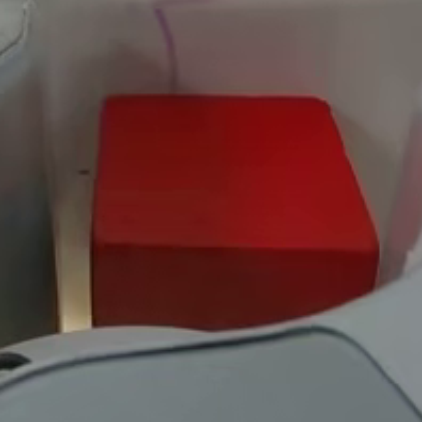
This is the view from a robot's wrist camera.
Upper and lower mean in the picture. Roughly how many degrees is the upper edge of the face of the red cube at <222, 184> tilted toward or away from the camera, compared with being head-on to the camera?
away by 56°

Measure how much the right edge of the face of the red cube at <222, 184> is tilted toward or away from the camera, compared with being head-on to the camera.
away by 6°

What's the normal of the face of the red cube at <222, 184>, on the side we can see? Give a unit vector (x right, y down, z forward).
(0.06, -0.81, -0.58)

